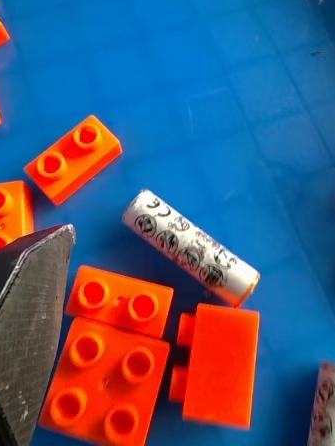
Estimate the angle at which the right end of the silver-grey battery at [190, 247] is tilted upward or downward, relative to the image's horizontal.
Down by 39°

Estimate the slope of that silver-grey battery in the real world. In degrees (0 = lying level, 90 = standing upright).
1°

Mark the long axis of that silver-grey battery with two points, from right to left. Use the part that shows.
[250, 295] and [132, 201]

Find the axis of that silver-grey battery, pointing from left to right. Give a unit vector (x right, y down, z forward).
[0.77, 0.61, -0.19]

